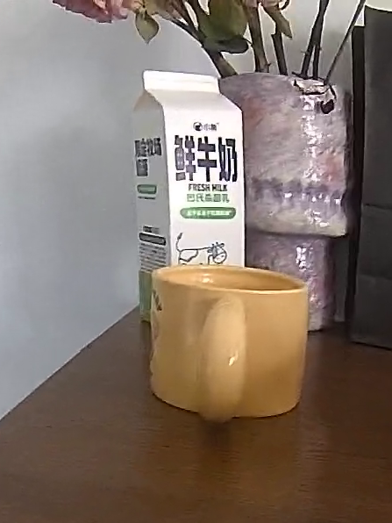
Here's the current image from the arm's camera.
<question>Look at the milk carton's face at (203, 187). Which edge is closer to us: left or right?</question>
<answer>Left.</answer>
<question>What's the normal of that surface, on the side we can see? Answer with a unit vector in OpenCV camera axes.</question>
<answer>x=0.46, y=0.10, z=-0.88</answer>
